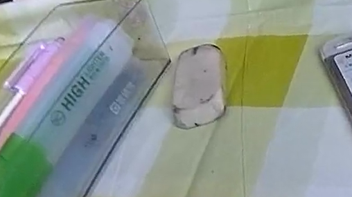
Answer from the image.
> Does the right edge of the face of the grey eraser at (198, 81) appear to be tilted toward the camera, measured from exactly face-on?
Yep.
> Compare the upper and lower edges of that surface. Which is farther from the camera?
The upper edge.
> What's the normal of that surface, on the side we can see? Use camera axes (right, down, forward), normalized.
x=-0.42, y=-0.72, z=-0.56
